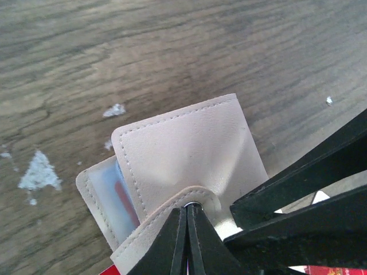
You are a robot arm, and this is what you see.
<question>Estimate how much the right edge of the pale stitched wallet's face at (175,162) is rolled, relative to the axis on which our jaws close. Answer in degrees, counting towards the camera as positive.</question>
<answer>-17</answer>
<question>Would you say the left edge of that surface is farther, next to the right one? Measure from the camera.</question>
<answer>no</answer>
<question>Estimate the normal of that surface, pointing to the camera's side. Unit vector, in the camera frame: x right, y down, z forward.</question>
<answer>x=0.28, y=-0.13, z=-0.95</answer>
